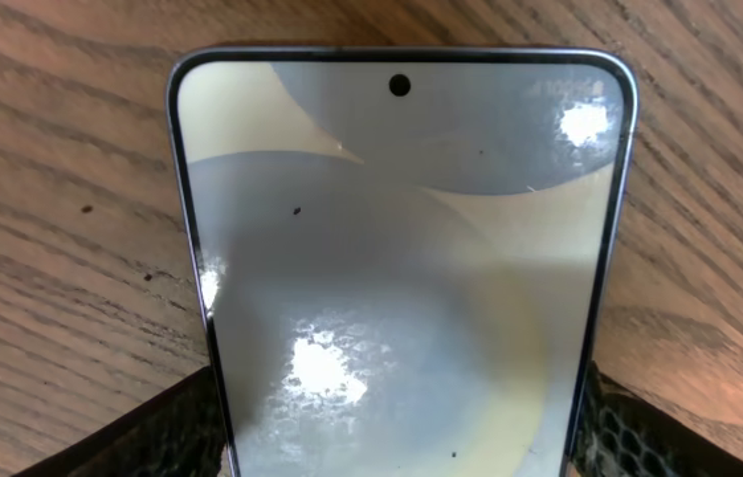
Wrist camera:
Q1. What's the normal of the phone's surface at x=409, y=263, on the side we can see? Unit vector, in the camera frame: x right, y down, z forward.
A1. (-0.08, 0.34, -0.94)

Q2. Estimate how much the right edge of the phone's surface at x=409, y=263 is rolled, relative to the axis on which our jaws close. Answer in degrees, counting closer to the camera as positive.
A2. 0

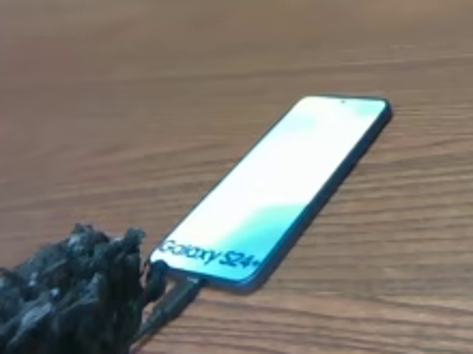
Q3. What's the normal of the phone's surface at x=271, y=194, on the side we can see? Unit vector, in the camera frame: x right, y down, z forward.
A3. (-0.37, -0.76, -0.53)

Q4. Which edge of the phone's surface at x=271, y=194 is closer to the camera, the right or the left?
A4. Right

